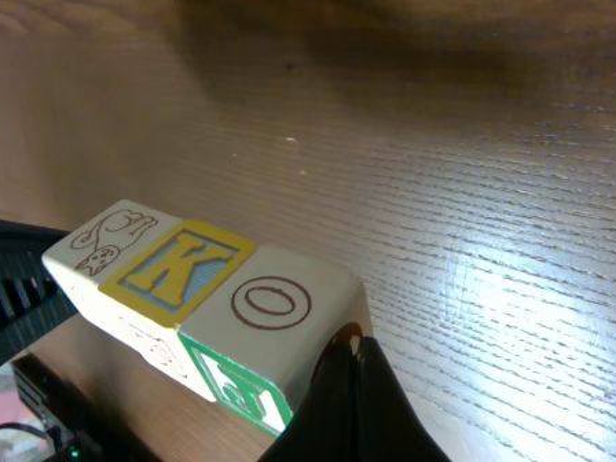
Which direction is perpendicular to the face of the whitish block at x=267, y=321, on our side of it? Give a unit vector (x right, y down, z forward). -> x=-0.18, y=-0.74, z=-0.65
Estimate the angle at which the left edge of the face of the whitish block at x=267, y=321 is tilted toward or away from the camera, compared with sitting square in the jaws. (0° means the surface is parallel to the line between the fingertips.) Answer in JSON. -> {"direction": "away", "degrees": 8}
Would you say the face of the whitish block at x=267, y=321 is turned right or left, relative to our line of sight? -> Left.
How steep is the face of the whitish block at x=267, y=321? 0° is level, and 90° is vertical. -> 67°.
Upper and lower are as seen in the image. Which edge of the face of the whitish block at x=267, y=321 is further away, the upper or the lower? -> The upper edge.
